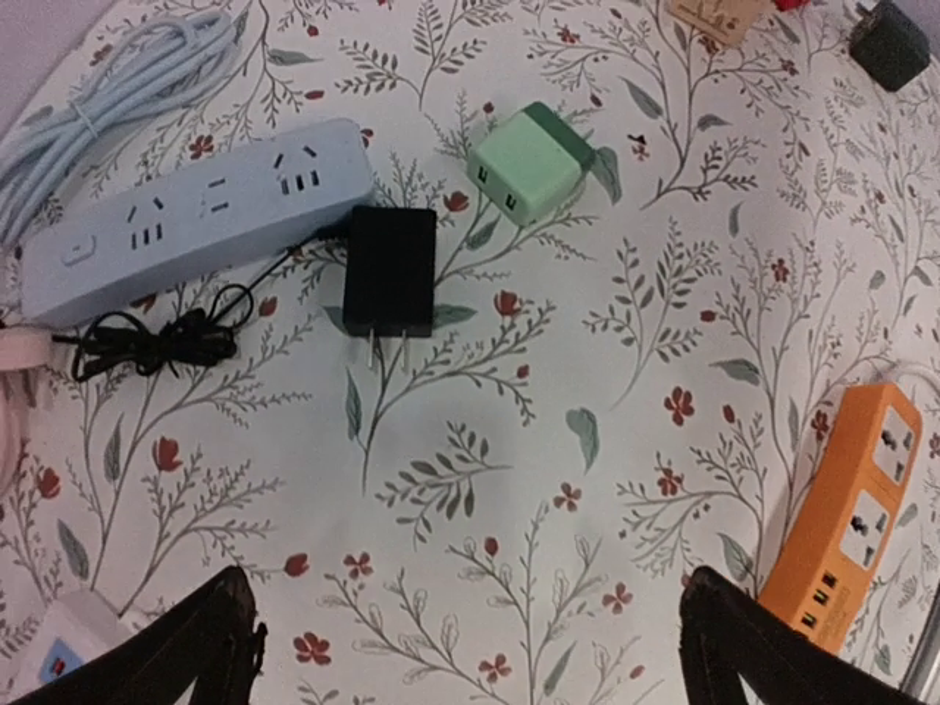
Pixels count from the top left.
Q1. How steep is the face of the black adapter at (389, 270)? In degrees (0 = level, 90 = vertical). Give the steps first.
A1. Normal (right, down, forward): x=0.12, y=-0.14, z=-0.98
Up: x=0.12, y=-0.17, z=-0.98
Result: 2 degrees

